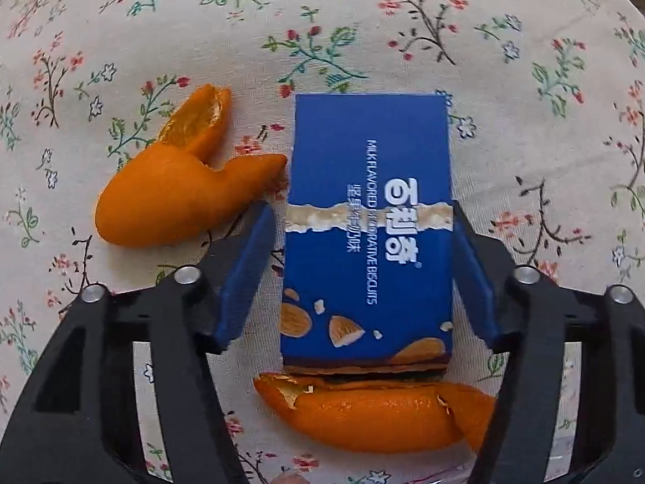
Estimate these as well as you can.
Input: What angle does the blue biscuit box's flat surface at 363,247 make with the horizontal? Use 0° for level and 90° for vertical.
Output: 4°.
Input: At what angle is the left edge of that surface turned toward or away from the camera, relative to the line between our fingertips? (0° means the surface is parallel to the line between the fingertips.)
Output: 1° away.
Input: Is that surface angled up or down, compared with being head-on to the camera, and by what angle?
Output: 0°.
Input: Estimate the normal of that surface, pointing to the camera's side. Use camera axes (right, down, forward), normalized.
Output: x=-0.11, y=-0.02, z=-0.99
